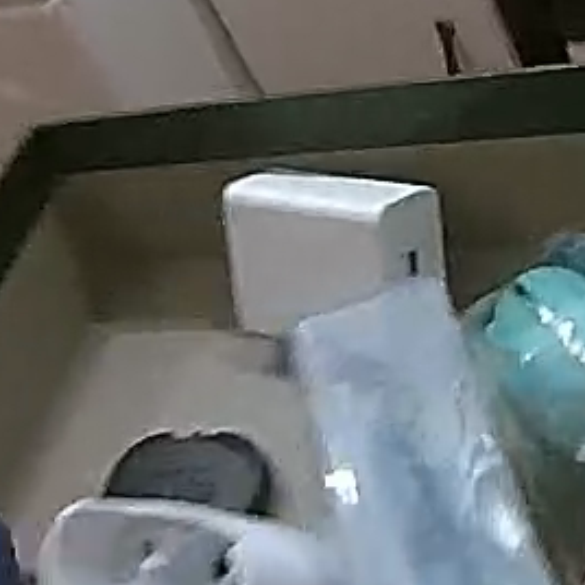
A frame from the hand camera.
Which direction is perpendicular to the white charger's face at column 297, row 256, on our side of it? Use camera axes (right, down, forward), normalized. (-0.60, 0.28, -0.75)
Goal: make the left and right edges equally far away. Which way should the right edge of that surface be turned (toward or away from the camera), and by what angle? Turn it away from the camera by 38°
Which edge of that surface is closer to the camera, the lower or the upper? The upper edge
